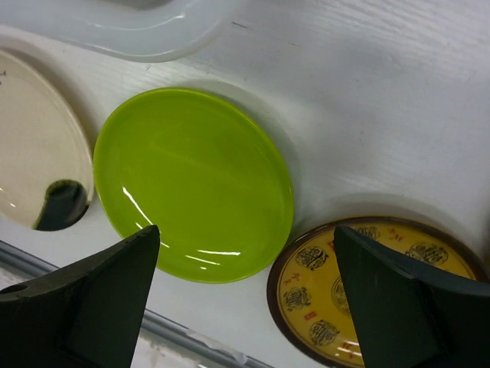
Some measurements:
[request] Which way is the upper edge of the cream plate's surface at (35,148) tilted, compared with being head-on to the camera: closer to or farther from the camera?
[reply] Closer.
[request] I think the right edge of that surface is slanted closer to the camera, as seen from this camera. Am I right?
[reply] Yes.
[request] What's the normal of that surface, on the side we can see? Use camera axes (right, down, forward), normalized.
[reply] x=-0.26, y=0.41, z=-0.87
